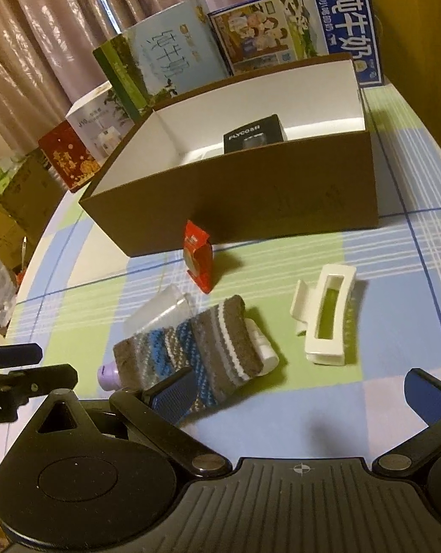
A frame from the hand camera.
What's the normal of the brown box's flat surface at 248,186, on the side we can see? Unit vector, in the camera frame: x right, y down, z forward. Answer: x=-0.20, y=0.84, z=-0.51
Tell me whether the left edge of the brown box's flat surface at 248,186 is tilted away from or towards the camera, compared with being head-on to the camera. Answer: Away
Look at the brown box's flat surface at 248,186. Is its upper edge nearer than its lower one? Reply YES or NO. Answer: YES
